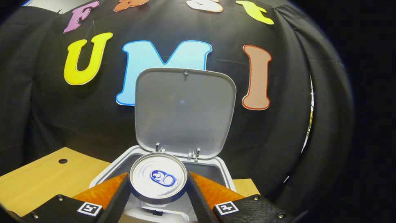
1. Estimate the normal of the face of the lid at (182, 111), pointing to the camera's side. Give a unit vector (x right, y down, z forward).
(0.03, 0.25, -0.97)
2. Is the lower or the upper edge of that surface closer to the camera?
upper
